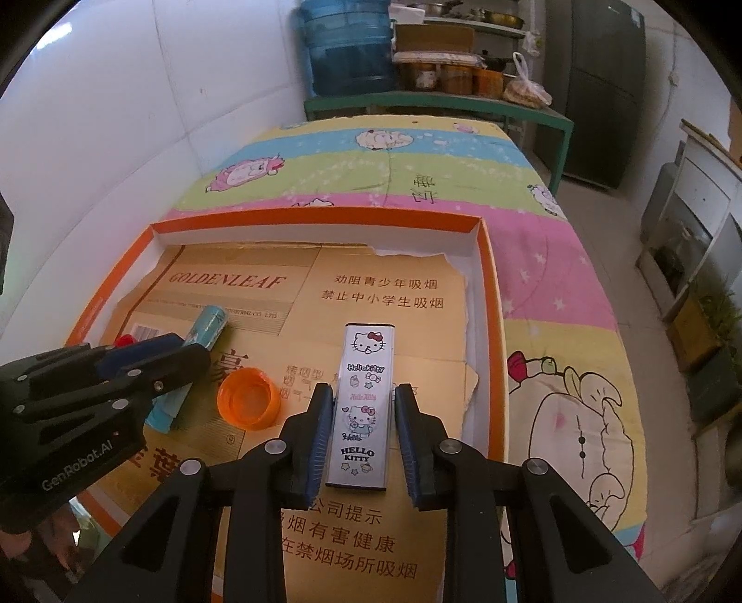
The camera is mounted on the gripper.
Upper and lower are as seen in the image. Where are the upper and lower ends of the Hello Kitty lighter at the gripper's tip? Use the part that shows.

369,322 and 354,489

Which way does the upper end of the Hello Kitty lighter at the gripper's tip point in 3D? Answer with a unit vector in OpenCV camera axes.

x=0.07, y=-0.77, z=0.63

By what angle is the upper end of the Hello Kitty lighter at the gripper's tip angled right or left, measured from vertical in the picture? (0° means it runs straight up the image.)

5 degrees right.

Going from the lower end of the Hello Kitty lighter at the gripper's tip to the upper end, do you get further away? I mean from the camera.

Yes.

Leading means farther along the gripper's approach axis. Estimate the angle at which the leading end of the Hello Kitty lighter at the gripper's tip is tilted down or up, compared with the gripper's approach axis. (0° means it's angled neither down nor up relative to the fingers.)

39 degrees up.

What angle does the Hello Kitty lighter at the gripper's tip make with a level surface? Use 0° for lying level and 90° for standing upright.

1 degree.

